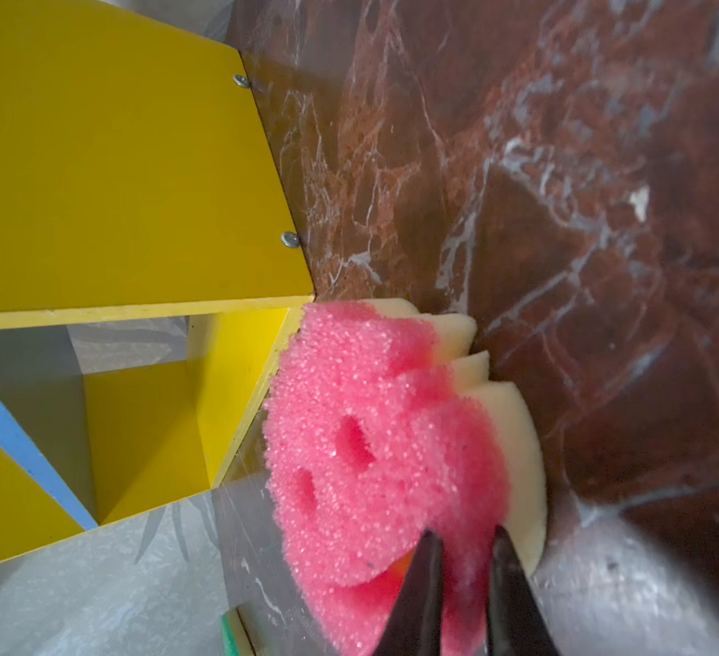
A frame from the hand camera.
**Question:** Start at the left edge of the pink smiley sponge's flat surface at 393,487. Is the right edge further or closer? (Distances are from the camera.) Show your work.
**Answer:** Normal (right, down, forward): [-0.81, 0.06, -0.59]
Result: closer

